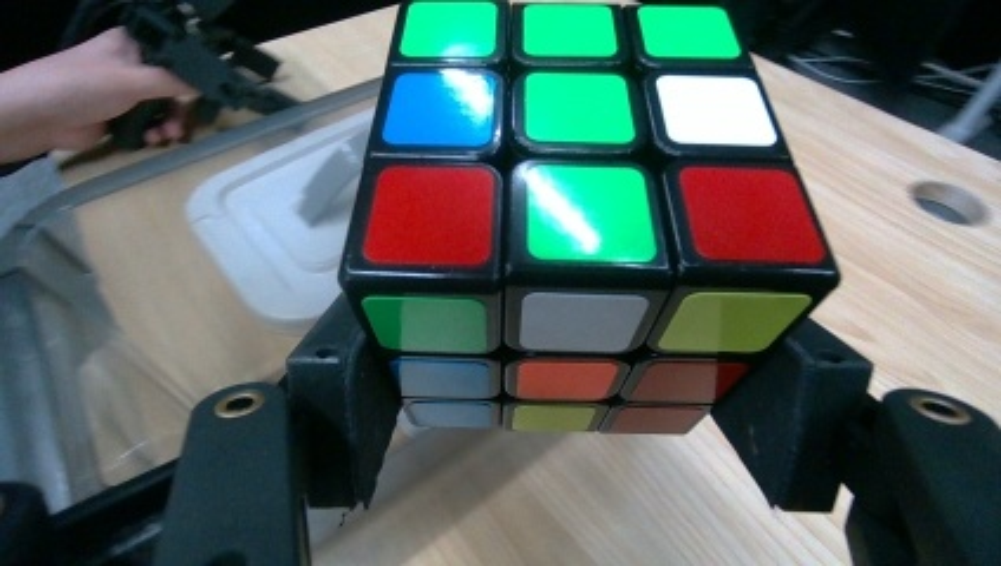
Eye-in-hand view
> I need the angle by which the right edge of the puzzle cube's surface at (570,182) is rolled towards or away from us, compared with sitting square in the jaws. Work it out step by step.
Normal (right, down, forward): [-0.03, -0.47, -0.88]
Line between the fingertips: [1.00, 0.01, 0.01]
Result: 2° towards
